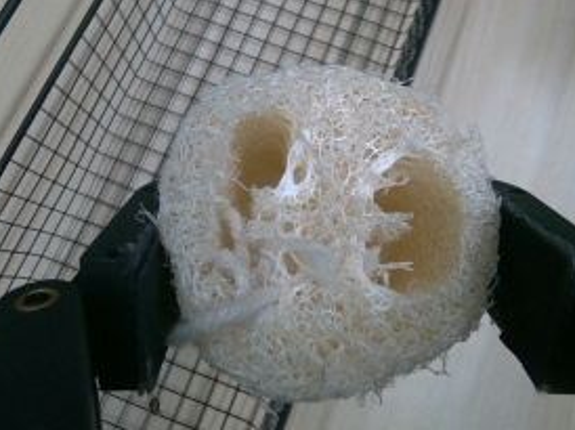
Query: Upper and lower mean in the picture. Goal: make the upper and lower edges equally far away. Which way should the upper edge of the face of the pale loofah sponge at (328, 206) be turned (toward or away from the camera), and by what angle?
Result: Turn it 14 degrees toward the camera
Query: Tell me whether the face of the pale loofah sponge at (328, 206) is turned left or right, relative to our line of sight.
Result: Right
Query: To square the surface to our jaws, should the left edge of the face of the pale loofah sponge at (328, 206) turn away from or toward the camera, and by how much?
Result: Turn it 6 degrees away from the camera
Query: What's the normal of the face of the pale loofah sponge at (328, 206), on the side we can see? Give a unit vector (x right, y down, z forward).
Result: (0.11, -0.22, -0.97)
